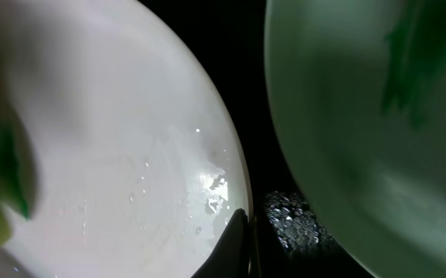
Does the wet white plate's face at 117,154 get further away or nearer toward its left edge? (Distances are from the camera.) Further away.
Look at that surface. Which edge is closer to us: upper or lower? Upper.
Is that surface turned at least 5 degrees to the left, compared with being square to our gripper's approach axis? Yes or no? Yes.
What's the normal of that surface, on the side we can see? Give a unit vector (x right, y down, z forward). [-0.31, 0.18, -0.93]
